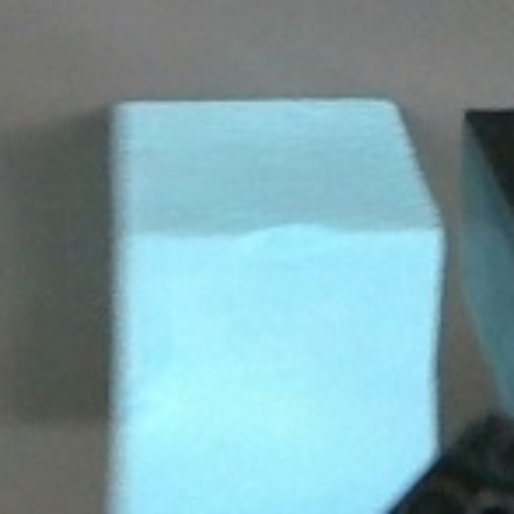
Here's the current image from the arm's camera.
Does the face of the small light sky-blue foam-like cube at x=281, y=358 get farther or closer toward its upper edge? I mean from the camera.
Closer.
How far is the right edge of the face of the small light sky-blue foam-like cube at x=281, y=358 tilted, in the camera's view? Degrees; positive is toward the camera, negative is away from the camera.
-7
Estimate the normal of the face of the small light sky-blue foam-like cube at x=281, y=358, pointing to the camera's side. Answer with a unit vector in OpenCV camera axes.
(0.10, 0.44, -0.89)
